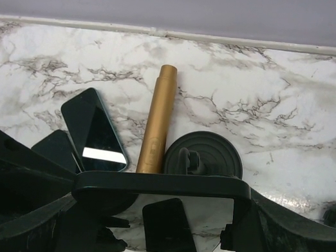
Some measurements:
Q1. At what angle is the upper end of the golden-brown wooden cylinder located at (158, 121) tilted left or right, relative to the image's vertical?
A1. Right by 12 degrees

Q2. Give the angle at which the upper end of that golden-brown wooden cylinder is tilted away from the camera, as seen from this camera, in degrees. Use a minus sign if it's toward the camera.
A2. 14

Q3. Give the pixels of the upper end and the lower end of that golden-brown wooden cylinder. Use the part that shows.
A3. (170, 65) and (147, 174)

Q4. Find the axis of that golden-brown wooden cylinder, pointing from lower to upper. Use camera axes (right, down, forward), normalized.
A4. [0.20, -0.95, 0.23]

